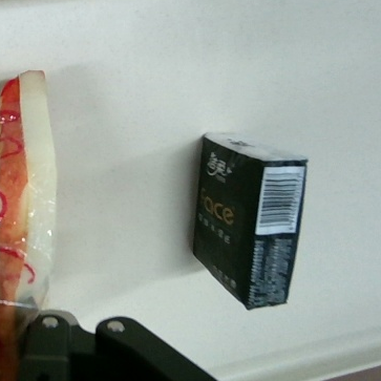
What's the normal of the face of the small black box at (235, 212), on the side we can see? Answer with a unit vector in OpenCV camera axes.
[-0.89, 0.05, -0.45]
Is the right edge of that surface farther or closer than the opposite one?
closer
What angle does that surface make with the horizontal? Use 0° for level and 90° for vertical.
90 degrees
